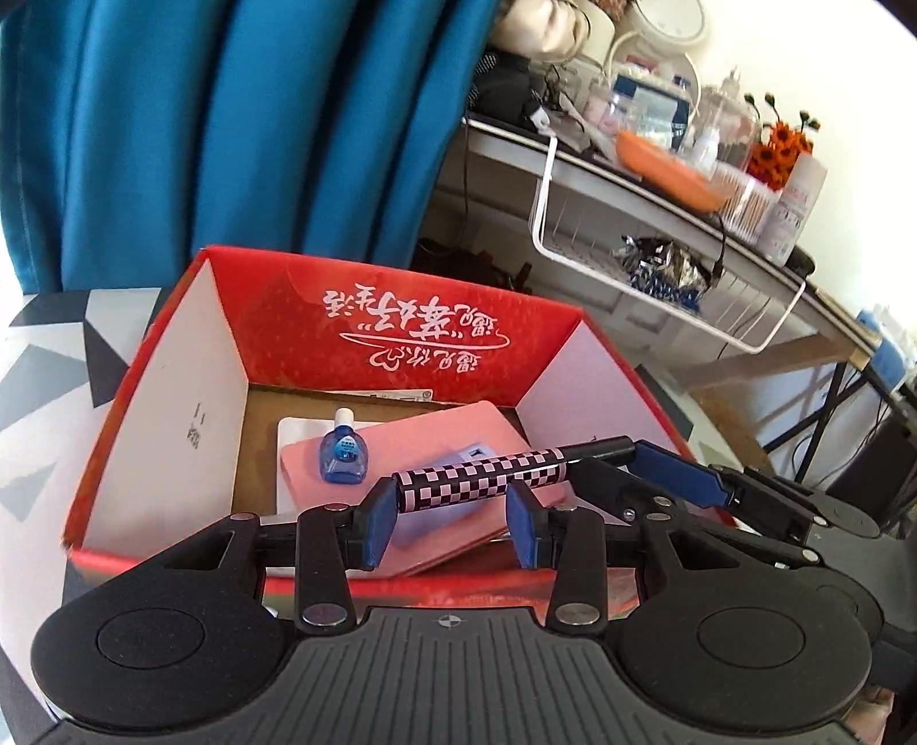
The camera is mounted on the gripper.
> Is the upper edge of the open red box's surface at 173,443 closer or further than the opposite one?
Further
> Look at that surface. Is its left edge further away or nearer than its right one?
Nearer
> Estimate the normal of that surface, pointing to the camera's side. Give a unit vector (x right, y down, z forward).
[0.97, -0.18, 0.16]
